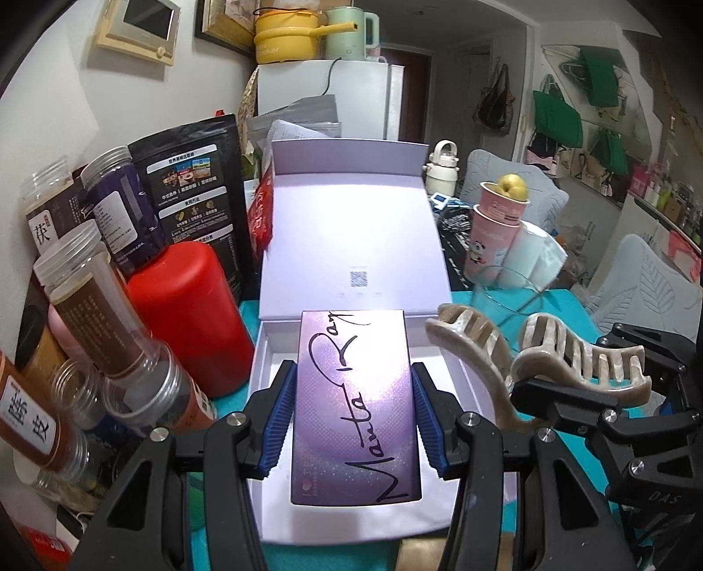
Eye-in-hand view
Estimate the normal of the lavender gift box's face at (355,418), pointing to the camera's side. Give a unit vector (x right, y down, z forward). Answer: [0.04, -0.61, -0.79]
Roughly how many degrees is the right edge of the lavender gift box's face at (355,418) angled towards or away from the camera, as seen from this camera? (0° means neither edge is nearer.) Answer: 3° away from the camera
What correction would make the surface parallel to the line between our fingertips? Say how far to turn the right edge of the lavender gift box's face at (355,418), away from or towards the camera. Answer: Turn it 1° towards the camera
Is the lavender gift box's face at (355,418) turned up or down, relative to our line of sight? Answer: Up
